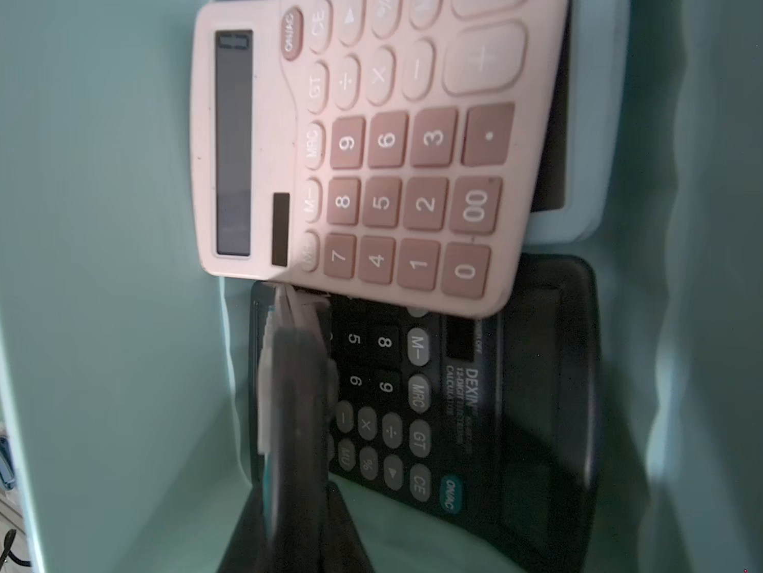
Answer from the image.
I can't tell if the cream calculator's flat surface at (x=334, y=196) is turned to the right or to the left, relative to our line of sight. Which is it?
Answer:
Left
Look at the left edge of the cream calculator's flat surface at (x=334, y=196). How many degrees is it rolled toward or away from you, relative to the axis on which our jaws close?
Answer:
38° away
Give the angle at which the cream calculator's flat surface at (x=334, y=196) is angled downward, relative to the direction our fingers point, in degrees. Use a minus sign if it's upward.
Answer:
-16
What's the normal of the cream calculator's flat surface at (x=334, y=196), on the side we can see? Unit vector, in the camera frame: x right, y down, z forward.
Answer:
(-0.42, 0.11, -0.90)
